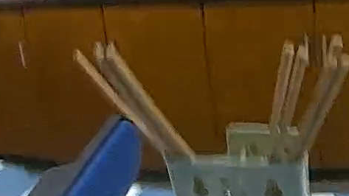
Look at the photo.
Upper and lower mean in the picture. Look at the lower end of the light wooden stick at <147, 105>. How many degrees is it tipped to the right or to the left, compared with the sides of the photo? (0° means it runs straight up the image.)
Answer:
37 deg right
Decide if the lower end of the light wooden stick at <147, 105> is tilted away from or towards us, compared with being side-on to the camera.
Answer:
Away
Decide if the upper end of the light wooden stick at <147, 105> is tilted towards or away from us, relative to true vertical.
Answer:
Towards
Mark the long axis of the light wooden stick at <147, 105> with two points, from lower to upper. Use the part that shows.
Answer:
<192, 161> and <105, 46>
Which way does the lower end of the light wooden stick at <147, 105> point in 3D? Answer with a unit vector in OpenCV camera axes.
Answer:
(0.48, 0.67, 0.57)
